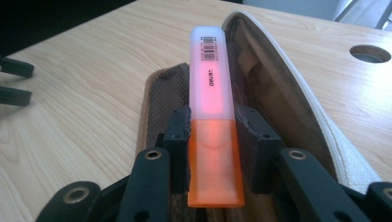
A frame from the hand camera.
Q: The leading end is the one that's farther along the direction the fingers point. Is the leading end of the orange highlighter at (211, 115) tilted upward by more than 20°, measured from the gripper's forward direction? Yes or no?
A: Yes
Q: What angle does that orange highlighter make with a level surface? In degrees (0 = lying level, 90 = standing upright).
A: 11°
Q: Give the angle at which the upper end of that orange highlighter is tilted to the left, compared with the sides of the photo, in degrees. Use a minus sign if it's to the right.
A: 4
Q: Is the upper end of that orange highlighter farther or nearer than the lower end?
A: Farther
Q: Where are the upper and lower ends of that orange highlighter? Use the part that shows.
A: (205, 25) and (217, 207)
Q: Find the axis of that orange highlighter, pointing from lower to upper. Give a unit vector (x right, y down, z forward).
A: [-0.02, -0.85, 0.53]
